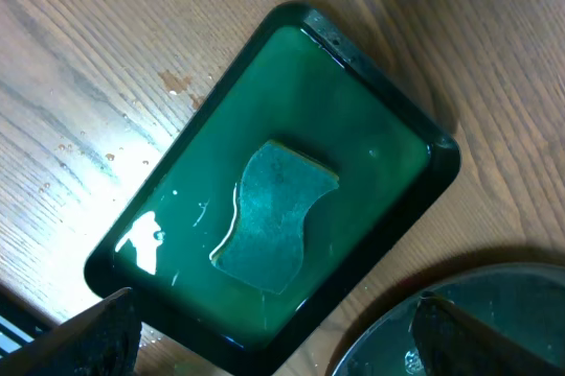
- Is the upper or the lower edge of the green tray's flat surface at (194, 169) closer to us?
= the upper edge
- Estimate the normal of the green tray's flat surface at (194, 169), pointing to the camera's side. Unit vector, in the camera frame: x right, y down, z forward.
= [0.10, 0.25, -0.96]
